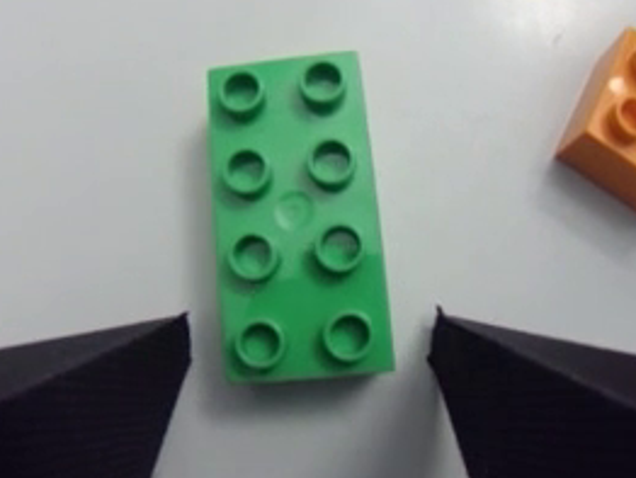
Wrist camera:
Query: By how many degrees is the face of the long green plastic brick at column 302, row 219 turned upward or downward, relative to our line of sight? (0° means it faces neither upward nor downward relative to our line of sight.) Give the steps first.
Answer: Normal (right, down, forward): [-0.01, -0.12, -0.99]
Result: up by 9°
